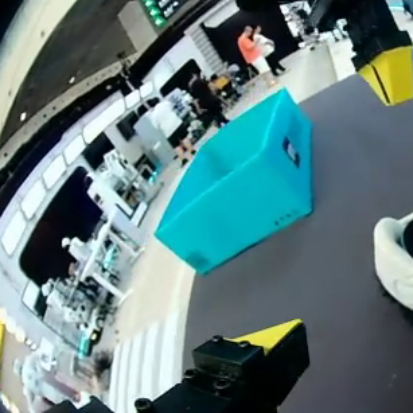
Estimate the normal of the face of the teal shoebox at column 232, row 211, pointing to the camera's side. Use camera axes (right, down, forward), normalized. (-0.23, 0.63, -0.74)
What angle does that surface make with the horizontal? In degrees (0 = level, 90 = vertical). 89 deg
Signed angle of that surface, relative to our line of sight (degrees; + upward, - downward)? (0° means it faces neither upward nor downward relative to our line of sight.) -41
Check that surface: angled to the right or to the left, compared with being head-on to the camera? left
